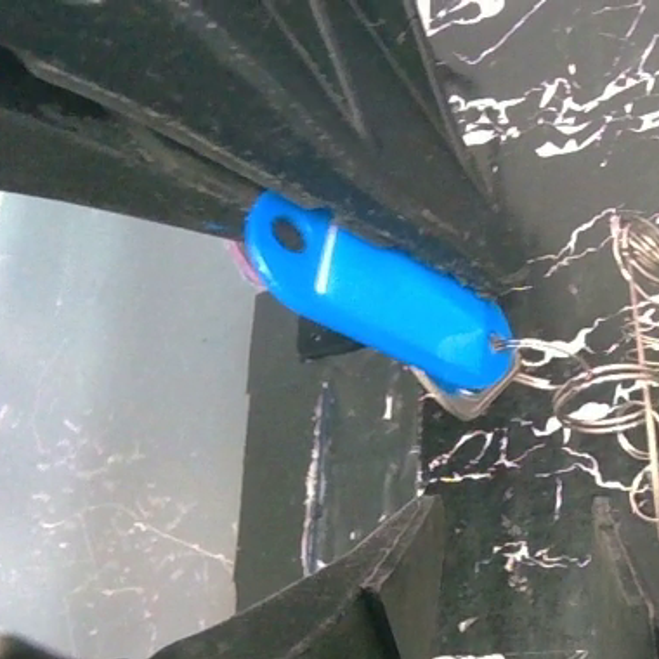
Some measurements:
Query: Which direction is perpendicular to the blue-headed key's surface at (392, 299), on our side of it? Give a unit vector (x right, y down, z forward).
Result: x=0.49, y=-0.36, z=-0.79
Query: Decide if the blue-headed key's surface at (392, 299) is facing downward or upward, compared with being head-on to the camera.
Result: Upward
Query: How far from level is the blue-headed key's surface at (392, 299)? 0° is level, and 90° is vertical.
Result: 74°
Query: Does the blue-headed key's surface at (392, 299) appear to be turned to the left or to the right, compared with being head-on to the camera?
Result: To the right
